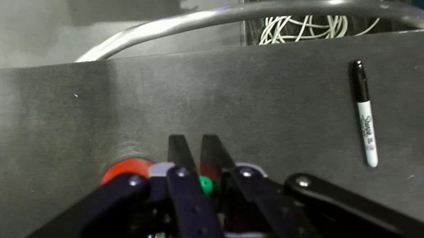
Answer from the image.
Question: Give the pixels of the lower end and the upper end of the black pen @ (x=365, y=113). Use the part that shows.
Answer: (x=373, y=166) and (x=356, y=60)

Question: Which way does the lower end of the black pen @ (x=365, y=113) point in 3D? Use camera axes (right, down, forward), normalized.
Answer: (0.24, 0.94, 0.24)

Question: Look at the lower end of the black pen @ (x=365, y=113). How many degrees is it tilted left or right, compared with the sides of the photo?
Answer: Right by 9°

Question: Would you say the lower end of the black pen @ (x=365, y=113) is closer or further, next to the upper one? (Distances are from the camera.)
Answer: Further

